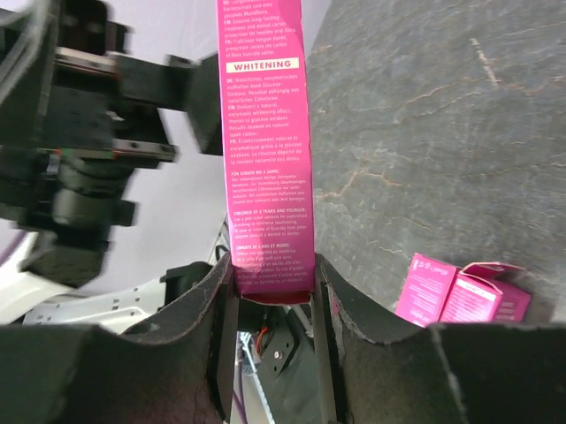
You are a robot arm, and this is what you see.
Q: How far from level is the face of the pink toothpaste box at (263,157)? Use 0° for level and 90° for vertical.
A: 64 deg
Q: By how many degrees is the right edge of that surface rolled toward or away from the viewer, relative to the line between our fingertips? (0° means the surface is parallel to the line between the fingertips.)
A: 2 deg away
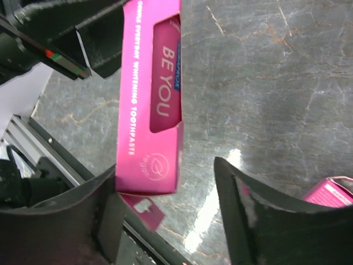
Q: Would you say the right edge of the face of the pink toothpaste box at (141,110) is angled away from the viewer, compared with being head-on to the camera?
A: No
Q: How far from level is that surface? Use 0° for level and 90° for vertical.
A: 24 deg
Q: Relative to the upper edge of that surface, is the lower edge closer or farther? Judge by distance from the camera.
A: Closer
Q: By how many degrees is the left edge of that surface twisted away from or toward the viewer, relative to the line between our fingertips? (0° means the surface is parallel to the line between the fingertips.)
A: 6 deg away
